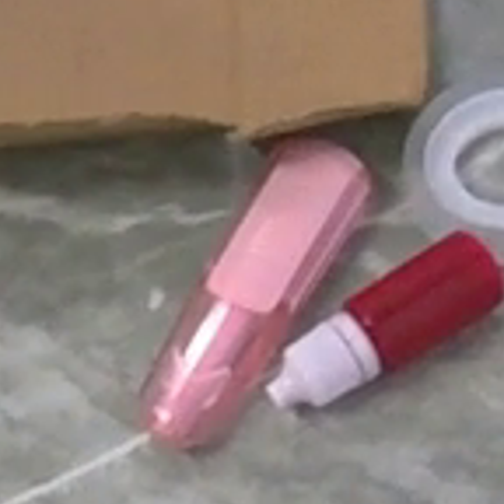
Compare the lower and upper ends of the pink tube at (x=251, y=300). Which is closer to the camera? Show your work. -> Ends: upper (x=343, y=149); lower (x=163, y=444)
Axis, lower to upper (right, down, forward): x=0.49, y=-0.79, z=0.37
Result: Lower.
